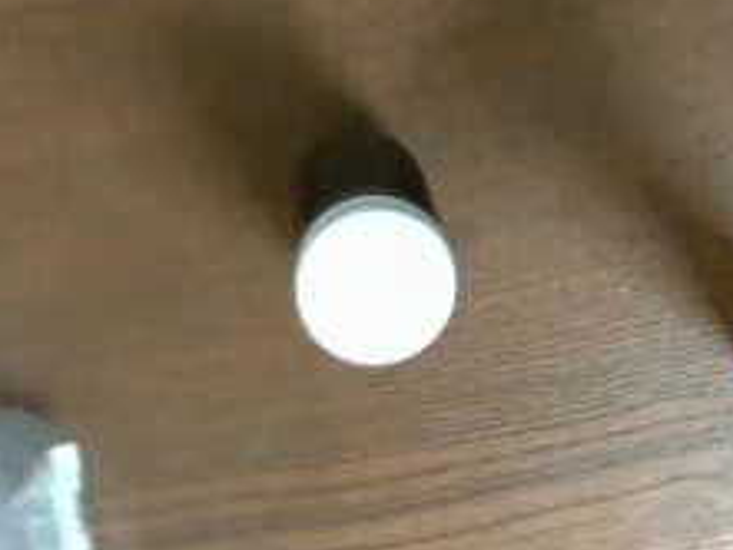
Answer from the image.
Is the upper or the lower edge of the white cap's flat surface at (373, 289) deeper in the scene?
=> Lower.
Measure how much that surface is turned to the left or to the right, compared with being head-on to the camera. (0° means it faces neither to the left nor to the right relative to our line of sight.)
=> Right by 1 degree.
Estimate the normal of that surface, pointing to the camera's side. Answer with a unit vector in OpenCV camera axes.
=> [0.01, 0.18, -0.98]
